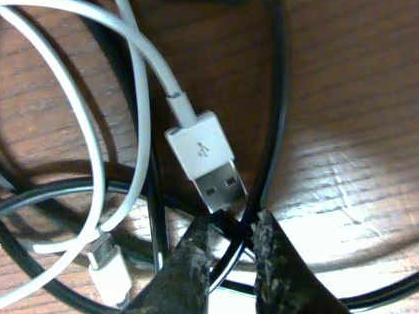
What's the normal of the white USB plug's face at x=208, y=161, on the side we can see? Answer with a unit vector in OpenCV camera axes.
x=0.00, y=0.37, z=-0.93
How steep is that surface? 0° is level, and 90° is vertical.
8 degrees
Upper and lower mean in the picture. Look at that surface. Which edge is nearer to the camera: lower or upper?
Upper
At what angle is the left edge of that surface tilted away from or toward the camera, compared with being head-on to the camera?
0 degrees
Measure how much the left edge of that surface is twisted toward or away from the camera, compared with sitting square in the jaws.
3 degrees toward
